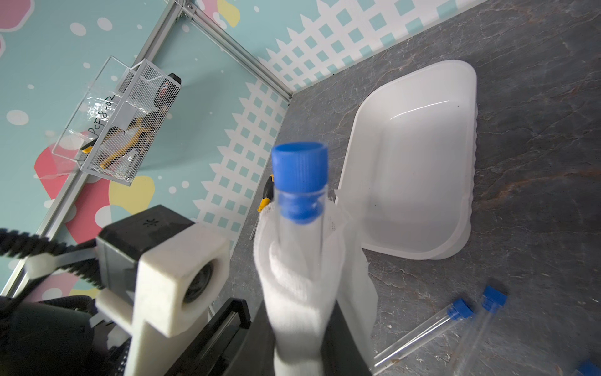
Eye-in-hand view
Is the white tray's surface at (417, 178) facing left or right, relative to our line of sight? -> left
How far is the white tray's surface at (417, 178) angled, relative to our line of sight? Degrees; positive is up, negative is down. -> 25
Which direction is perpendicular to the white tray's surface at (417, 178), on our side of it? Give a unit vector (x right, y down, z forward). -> [-0.71, -0.38, -0.60]
